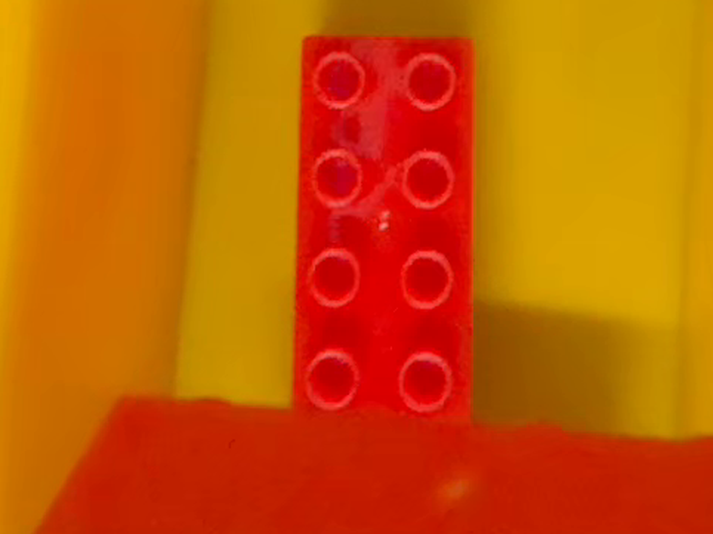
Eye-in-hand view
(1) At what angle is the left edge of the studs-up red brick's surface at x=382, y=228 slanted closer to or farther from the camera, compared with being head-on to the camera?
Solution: 1° farther from the camera
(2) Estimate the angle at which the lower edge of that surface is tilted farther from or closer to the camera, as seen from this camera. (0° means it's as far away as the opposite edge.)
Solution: 4° farther from the camera
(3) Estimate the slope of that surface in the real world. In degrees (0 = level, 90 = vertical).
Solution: 5°
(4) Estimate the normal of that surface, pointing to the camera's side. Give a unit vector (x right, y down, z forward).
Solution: (-0.04, 0.11, -0.99)
